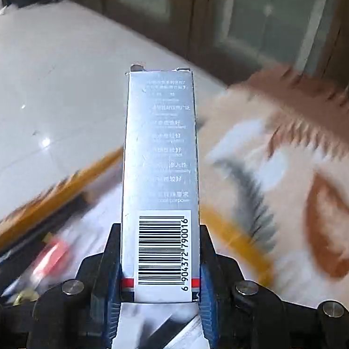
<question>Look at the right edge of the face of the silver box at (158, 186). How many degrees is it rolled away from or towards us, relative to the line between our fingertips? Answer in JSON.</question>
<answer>{"direction": "away", "degrees": 2}</answer>
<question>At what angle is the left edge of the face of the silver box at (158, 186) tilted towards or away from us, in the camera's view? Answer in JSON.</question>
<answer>{"direction": "towards", "degrees": 2}</answer>
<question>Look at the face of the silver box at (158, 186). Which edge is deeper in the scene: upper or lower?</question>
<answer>Upper.</answer>
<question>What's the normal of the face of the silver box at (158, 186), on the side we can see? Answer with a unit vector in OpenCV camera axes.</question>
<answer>(0.09, -0.35, -0.93)</answer>
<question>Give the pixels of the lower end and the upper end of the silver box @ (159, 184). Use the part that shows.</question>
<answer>(160, 303) and (158, 65)</answer>
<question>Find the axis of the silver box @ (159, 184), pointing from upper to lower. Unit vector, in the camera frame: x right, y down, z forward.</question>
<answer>(0.03, 0.94, -0.35)</answer>
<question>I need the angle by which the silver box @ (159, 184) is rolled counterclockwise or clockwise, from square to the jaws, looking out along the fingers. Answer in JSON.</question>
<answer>{"direction": "CCW", "degrees": 1}</answer>
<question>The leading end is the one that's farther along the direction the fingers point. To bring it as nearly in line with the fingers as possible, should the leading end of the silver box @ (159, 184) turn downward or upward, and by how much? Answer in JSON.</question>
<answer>{"turn": "down", "degrees": 53}</answer>
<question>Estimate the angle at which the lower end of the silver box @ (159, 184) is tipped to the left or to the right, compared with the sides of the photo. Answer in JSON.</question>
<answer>{"direction": "right", "degrees": 1}</answer>
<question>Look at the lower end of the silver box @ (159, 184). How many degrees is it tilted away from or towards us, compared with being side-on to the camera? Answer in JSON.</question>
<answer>{"direction": "towards", "degrees": 22}</answer>
